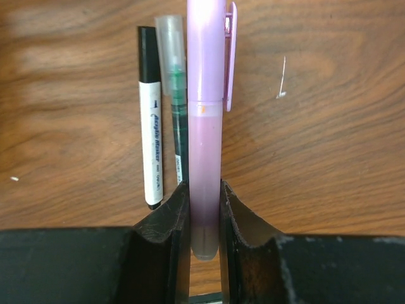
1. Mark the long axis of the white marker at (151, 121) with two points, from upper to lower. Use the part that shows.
(147, 26) and (155, 208)
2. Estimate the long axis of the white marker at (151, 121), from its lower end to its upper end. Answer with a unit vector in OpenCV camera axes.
[0.04, -0.92, -0.38]
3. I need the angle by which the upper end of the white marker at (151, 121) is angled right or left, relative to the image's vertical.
2 deg left
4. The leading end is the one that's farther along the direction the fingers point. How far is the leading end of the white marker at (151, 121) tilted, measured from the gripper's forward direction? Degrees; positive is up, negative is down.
63
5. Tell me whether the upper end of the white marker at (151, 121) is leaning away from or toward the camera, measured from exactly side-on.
toward
